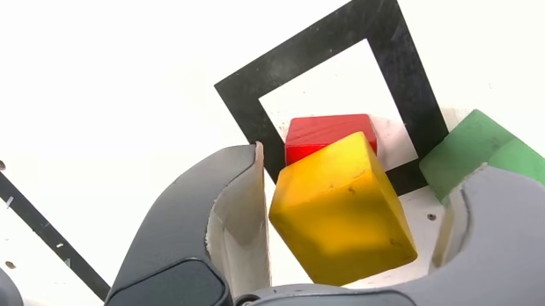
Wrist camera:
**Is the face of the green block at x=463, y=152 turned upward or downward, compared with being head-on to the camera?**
up

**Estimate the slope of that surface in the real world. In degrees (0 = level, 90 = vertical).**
89 degrees

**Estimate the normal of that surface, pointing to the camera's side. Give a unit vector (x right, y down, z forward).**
[-0.80, -0.58, -0.14]

